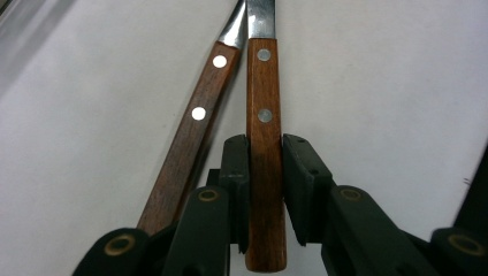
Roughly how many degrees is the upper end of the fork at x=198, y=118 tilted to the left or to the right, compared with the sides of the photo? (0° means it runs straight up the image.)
22 degrees right

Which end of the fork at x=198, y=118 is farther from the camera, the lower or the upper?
Upper

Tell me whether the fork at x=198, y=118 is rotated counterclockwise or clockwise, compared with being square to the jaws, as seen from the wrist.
CW

